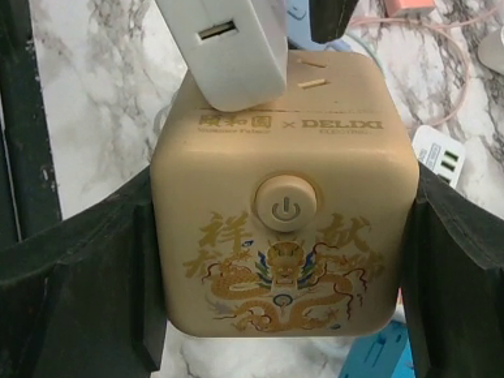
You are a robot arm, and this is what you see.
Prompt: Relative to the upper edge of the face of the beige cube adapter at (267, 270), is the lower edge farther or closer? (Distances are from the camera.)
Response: Farther.

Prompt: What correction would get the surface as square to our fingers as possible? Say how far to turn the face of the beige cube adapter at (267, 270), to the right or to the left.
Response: Turn it to the left by 3°.

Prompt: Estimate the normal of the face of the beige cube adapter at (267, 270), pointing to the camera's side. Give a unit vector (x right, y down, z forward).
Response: (-0.05, 0.56, -0.83)

